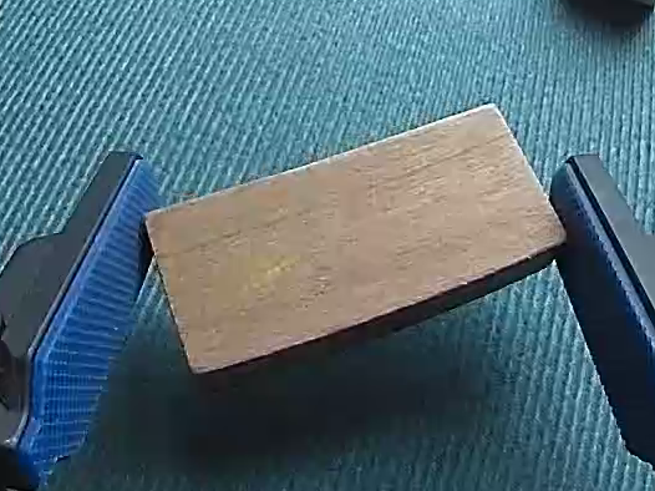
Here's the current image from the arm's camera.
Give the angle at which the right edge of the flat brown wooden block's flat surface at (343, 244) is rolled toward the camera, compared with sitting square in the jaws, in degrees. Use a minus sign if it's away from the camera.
1
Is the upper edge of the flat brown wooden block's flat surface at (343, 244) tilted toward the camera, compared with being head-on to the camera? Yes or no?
No
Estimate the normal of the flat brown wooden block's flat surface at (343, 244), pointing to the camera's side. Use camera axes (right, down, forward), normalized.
x=-0.03, y=-0.42, z=-0.91
